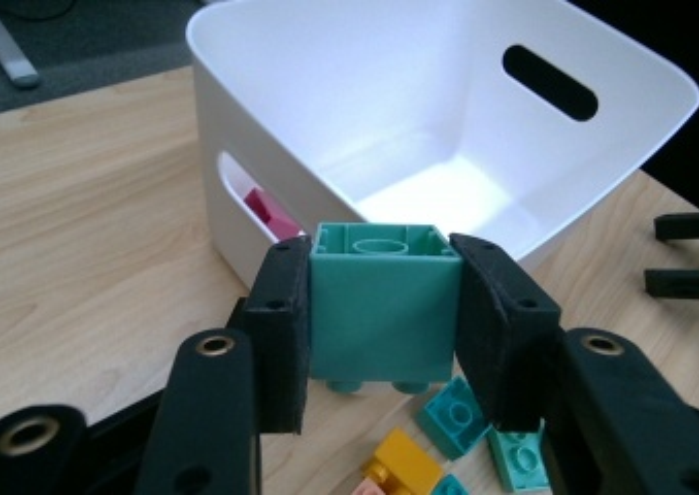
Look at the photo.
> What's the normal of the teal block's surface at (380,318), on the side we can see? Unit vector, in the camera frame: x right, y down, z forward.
x=0.01, y=0.23, z=-0.97
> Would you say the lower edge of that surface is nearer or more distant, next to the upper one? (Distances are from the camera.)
More distant
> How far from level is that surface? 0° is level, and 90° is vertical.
52°
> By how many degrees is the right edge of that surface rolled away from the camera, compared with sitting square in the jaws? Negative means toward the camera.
-1
